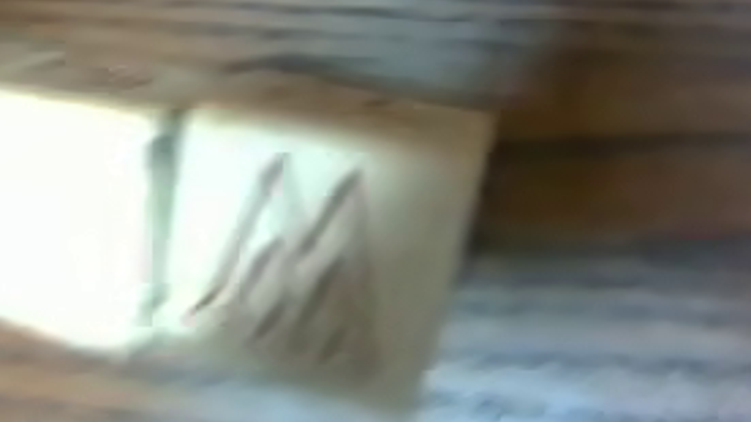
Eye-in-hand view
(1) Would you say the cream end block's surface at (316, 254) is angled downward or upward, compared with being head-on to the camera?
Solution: Down
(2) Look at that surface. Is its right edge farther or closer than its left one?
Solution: Closer
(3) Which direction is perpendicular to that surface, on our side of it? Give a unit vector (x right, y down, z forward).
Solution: x=-0.16, y=0.26, z=-0.95
